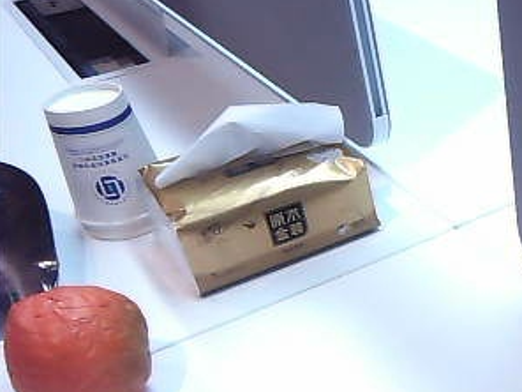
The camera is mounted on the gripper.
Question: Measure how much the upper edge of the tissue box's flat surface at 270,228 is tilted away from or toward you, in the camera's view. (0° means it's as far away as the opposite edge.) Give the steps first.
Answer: Normal (right, down, forward): [0.33, 0.35, -0.88]
Result: 24 degrees toward

